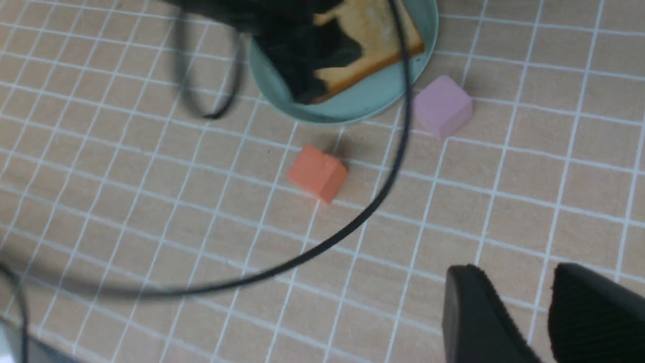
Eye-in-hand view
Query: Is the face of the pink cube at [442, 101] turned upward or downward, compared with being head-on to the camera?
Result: up
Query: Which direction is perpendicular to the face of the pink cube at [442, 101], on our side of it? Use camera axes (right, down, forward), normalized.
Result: x=-0.31, y=-0.28, z=-0.91
